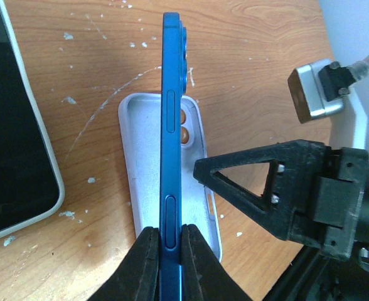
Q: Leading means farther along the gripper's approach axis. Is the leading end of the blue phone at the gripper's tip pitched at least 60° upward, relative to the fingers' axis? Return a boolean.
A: False
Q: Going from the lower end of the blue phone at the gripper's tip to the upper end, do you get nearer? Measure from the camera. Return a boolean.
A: False
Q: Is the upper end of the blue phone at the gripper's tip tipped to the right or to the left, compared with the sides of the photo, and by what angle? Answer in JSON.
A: {"direction": "right", "degrees": 1}
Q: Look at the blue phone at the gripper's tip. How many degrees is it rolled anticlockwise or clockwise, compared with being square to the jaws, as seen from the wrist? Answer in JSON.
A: {"direction": "clockwise", "degrees": 2}
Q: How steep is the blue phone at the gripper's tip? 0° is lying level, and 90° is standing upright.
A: 4°
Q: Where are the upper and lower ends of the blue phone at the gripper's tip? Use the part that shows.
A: x=173, y=12 and x=168, y=300
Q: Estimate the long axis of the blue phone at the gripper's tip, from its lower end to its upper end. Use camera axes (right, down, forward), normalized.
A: (0.00, -0.96, 0.27)
